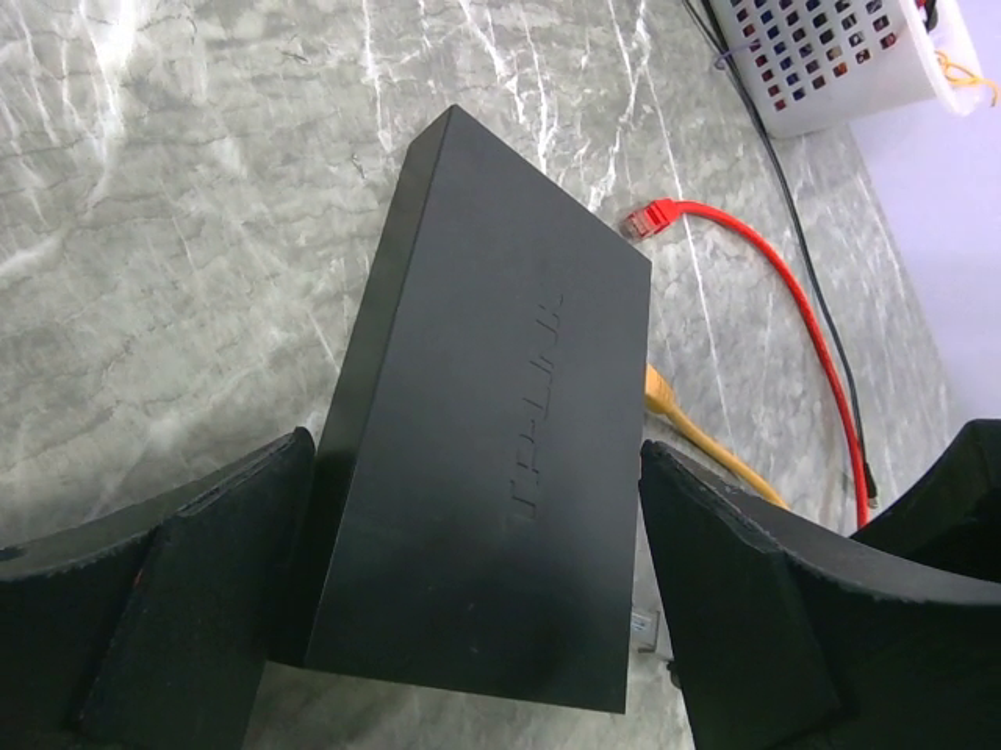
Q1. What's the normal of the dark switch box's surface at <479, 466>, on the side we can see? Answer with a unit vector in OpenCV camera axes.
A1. (0.65, -0.23, -0.72)

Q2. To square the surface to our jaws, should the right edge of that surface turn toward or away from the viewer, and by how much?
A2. Turn it toward the viewer by 41 degrees

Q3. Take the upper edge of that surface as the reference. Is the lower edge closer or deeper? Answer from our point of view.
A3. Closer

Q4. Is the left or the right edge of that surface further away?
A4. Right

